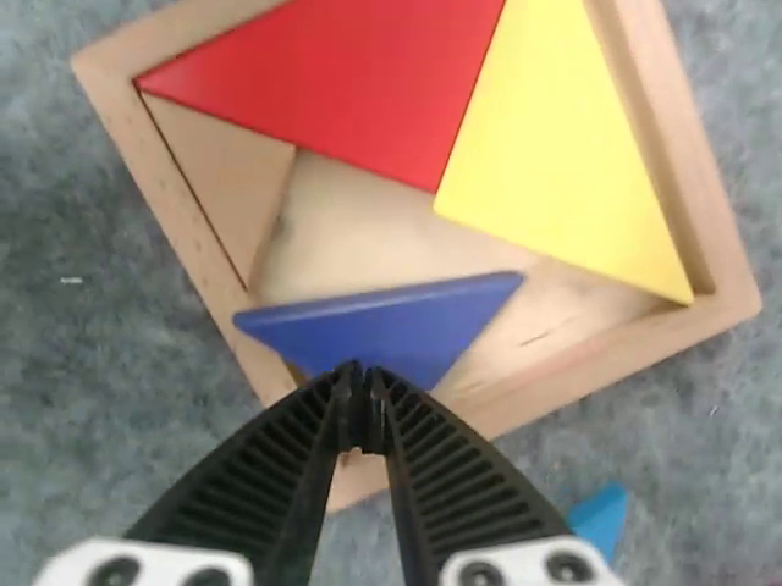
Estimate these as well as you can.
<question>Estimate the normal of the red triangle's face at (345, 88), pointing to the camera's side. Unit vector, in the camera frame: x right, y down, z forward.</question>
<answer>[0.05, 0.14, -0.99]</answer>
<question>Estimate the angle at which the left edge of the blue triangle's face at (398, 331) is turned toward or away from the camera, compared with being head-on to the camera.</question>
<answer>6 deg toward</answer>
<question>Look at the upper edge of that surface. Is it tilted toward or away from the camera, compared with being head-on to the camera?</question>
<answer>Toward</answer>
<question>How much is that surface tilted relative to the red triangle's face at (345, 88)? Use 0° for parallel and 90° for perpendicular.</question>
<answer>5 deg</answer>
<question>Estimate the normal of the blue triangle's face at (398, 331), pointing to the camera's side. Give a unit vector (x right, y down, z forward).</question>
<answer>[0.09, 0.23, -0.97]</answer>
